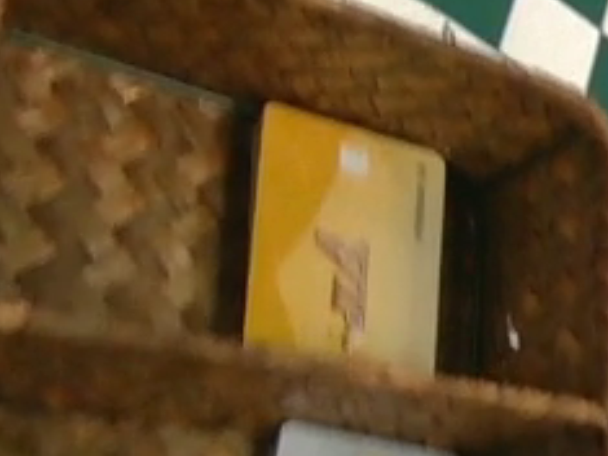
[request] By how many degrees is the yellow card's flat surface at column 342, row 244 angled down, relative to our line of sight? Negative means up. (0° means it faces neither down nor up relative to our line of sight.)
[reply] -17
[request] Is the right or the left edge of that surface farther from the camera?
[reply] right
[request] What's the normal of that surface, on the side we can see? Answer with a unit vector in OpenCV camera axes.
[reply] x=0.40, y=-0.28, z=-0.87
